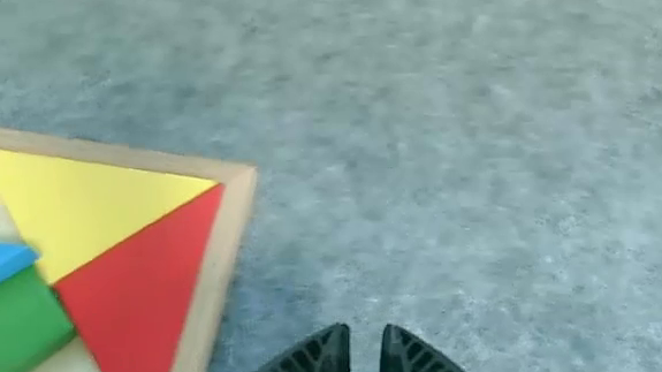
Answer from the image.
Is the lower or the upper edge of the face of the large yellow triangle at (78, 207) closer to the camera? the lower edge
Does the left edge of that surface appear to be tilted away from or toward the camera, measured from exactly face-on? away from the camera
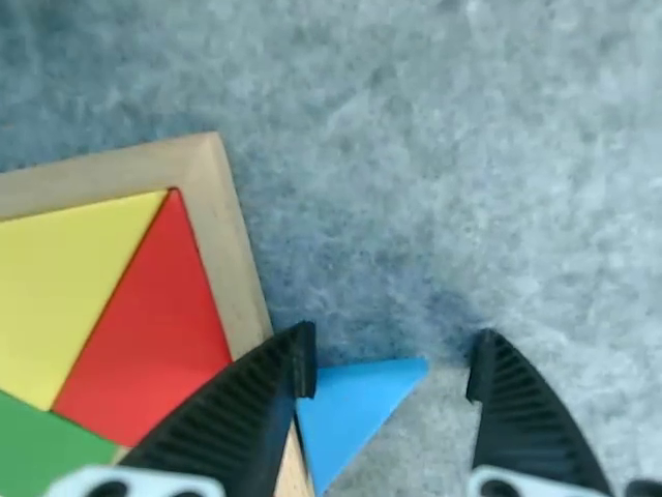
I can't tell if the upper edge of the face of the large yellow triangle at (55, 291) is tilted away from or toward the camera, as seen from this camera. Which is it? toward the camera
